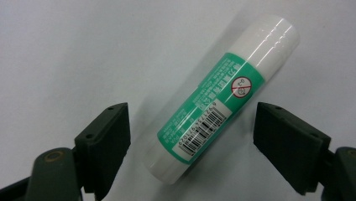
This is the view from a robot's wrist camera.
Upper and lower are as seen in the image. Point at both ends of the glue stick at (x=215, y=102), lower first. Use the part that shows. (x=153, y=174) and (x=286, y=20)
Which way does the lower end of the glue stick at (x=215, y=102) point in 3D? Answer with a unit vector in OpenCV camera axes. x=-0.64, y=0.76, z=0.09
